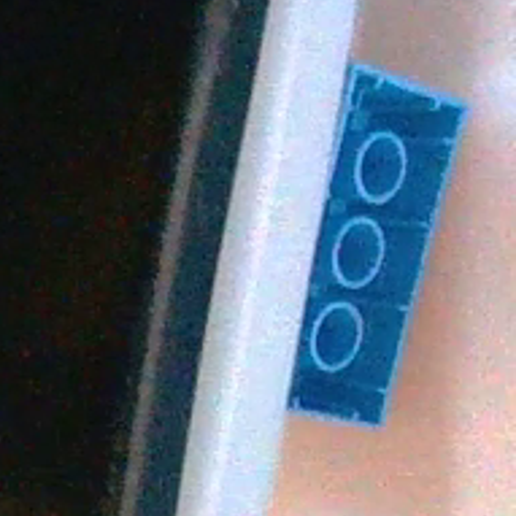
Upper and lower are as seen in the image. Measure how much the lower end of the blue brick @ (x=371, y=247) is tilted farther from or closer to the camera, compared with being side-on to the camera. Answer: Closer to the camera by 4 degrees
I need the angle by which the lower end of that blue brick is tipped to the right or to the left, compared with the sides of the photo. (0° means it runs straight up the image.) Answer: To the left by 11 degrees
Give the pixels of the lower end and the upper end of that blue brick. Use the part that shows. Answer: (x=337, y=420) and (x=406, y=67)
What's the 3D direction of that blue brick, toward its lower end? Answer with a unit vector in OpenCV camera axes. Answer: [-0.16, 0.99, -0.05]
